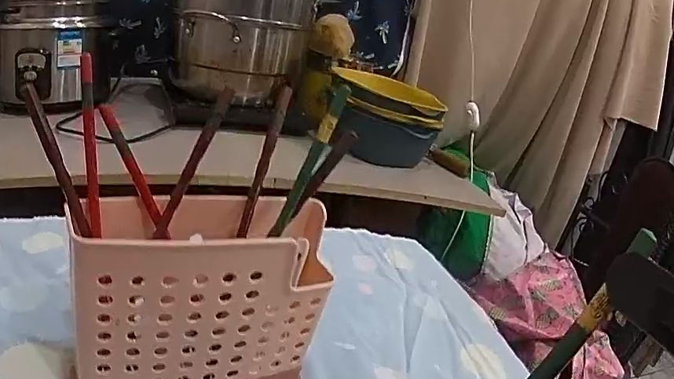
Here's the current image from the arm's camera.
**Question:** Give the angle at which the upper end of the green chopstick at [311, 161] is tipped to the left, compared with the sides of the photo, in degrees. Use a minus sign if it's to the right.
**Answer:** -25

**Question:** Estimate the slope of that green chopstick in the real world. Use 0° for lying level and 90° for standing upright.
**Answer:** 71 deg

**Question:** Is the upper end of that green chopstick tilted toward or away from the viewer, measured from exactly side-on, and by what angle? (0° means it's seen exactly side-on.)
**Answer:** toward by 3 deg

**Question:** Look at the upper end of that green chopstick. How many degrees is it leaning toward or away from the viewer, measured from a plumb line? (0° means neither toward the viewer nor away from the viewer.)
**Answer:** away by 16 deg

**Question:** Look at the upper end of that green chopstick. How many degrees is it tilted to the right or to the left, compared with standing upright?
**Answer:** right by 11 deg

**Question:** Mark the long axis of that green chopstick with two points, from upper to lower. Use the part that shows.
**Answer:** [347, 84] and [274, 239]

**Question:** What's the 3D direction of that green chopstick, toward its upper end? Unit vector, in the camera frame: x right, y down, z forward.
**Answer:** x=0.45, y=-0.89, z=-0.08

